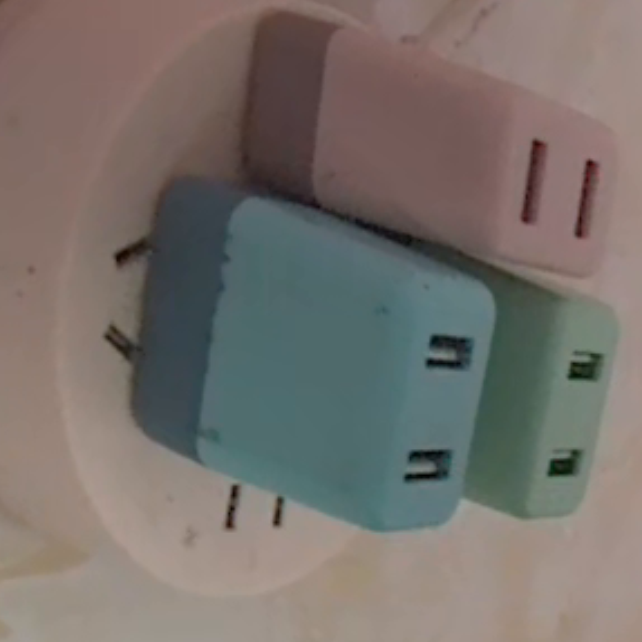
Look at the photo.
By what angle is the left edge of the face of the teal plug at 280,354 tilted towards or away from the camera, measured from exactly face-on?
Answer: 37 degrees away.
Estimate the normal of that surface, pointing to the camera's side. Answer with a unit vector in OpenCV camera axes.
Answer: x=-0.58, y=-0.03, z=-0.81
